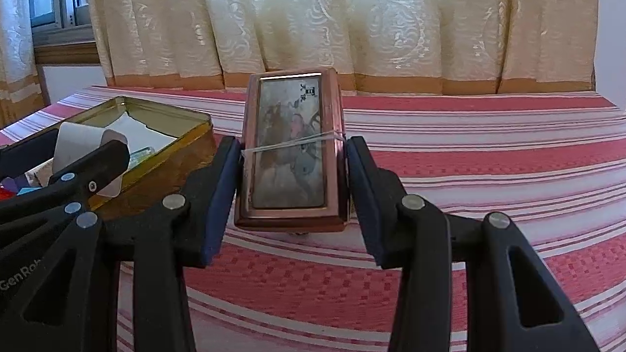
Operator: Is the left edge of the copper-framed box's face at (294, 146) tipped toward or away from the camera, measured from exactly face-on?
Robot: Away.
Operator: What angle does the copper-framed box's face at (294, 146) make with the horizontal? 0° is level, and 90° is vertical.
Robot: 34 degrees.
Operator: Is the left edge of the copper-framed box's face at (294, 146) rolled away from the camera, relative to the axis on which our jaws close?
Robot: Yes.
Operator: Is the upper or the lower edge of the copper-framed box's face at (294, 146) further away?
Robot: The upper edge.
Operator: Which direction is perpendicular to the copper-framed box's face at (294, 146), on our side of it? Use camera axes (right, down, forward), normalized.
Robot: x=-0.10, y=-0.33, z=-0.94
